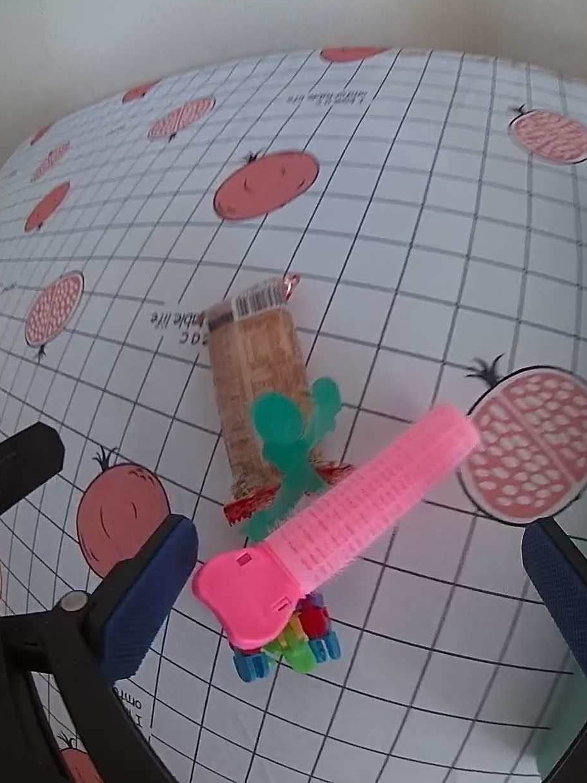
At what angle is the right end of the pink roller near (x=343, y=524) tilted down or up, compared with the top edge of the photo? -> 39 deg up
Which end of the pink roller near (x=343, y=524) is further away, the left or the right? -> the right end
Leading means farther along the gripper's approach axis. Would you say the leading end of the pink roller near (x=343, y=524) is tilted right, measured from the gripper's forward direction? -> yes
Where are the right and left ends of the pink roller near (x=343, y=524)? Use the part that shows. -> (x=465, y=417) and (x=215, y=623)
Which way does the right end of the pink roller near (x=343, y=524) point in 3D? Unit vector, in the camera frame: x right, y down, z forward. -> x=0.79, y=-0.49, z=0.36
